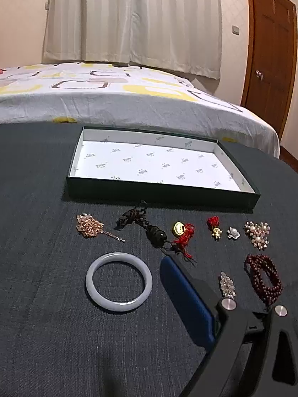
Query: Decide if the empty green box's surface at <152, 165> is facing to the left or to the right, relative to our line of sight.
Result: Right.
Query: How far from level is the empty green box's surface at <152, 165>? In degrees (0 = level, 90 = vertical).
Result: 1°.
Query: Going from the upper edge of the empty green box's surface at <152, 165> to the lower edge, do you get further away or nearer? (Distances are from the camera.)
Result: Nearer.
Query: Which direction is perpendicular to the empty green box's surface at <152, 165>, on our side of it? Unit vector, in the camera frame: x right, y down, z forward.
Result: x=0.19, y=-0.77, z=-0.61
